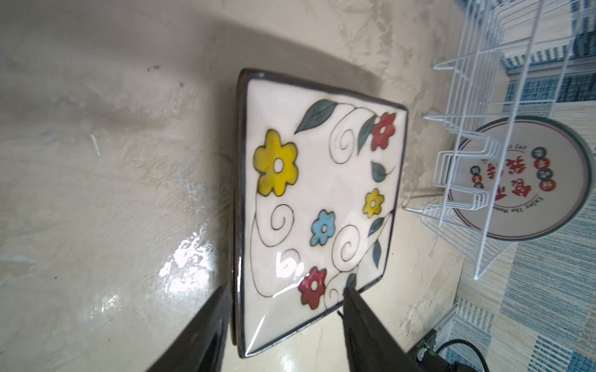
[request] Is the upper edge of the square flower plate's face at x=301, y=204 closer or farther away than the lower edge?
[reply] Closer.
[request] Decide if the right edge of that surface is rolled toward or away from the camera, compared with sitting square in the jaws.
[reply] Away.
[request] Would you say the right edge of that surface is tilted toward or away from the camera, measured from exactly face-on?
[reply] Away.
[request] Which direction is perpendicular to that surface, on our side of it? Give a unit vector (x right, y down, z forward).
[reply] x=0.62, y=0.24, z=-0.75
